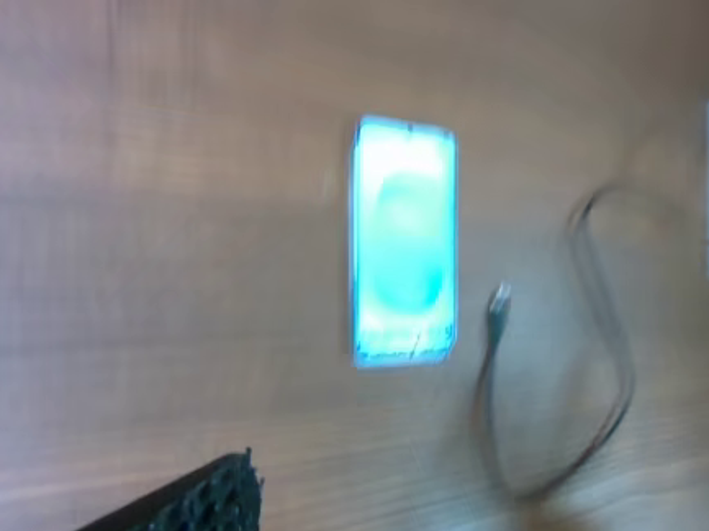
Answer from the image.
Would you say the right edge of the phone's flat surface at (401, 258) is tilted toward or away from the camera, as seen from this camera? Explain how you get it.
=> Normal (right, down, forward): (0.37, 0.00, -0.93)
Result: away
